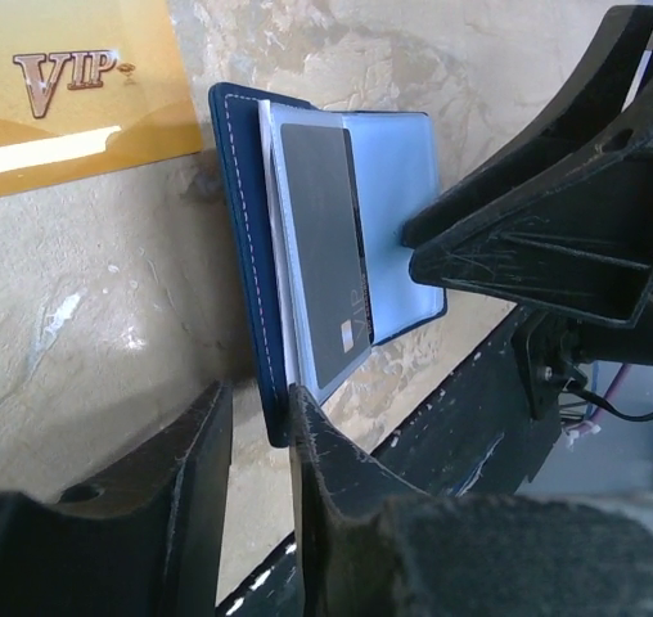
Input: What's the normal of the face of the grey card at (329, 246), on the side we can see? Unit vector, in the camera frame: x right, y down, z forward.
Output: [0.88, 0.00, -0.47]
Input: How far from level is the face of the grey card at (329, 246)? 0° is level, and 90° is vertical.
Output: 16°.
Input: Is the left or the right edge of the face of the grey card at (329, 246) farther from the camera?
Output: Right.
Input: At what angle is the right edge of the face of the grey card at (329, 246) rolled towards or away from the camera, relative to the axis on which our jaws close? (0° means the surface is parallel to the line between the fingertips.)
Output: 57° away.
